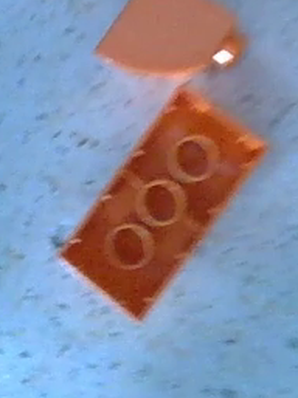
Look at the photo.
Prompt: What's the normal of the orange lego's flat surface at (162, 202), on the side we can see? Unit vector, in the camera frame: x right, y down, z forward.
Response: x=-0.16, y=0.13, z=-0.98

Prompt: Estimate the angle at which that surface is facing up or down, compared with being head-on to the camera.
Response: 8° down

